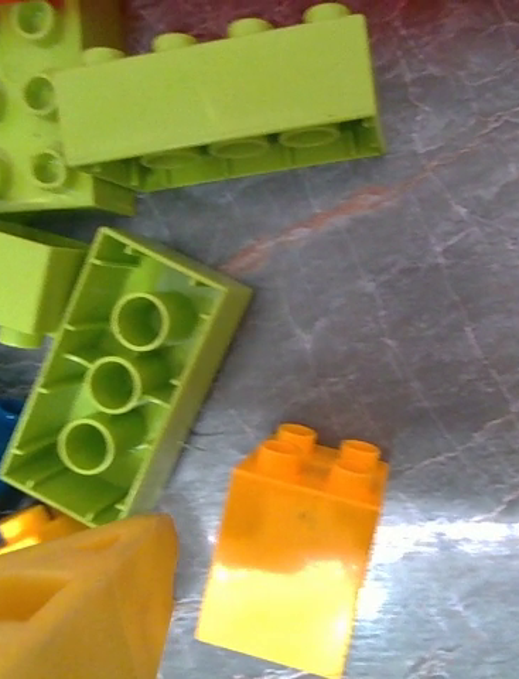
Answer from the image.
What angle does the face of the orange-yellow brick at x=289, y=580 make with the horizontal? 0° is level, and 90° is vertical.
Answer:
1°
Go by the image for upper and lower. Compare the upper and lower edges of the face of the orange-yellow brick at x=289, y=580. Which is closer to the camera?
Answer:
The upper edge
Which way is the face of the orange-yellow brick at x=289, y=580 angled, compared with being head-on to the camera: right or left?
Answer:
Left
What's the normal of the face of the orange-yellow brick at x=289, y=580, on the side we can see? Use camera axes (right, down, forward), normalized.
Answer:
x=-0.27, y=0.08, z=-0.96
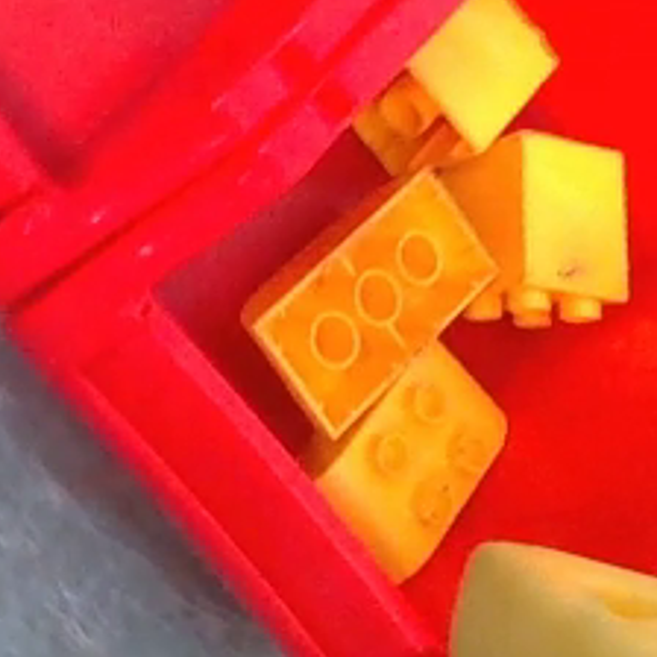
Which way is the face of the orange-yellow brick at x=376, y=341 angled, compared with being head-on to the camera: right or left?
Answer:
Right
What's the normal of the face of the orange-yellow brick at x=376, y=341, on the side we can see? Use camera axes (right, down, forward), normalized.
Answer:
x=0.54, y=-0.07, z=-0.84
